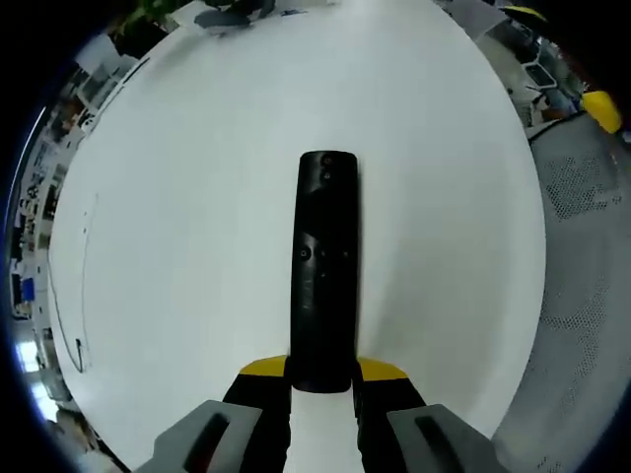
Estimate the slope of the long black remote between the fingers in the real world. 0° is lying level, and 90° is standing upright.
1°.
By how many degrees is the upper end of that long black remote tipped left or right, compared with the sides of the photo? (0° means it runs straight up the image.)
Right by 2°.
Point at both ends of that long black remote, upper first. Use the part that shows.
(329, 150) and (321, 392)
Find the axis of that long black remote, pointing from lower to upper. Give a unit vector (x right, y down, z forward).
[0.04, -0.98, 0.20]
